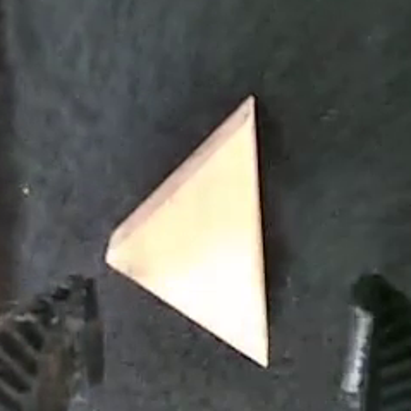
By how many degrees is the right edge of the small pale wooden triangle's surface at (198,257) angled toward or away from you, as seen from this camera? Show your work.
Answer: Normal (right, down, forward): (0.03, 0.63, -0.78)
Result: Away by 1 degree.
